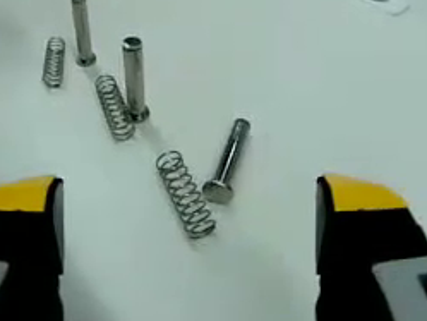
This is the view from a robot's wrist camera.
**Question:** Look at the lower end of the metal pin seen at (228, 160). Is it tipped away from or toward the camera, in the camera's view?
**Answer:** Toward

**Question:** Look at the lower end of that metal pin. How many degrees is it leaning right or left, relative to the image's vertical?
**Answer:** 20° left

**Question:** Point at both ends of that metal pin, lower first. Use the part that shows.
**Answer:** (213, 202) and (243, 119)

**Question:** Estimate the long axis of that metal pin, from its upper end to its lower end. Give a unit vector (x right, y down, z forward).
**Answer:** [-0.28, 0.71, -0.65]

